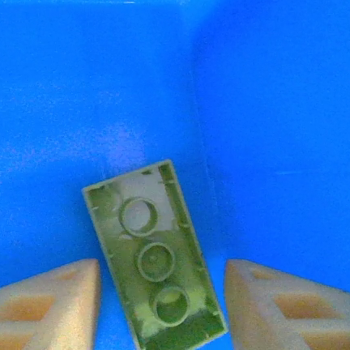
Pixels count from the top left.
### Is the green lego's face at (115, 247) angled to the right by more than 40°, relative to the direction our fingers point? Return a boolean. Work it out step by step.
Normal (right, down, forward): (0.29, -0.01, -0.96)
Fingers: (-0.04, -0.49, 0.87)
Result: false

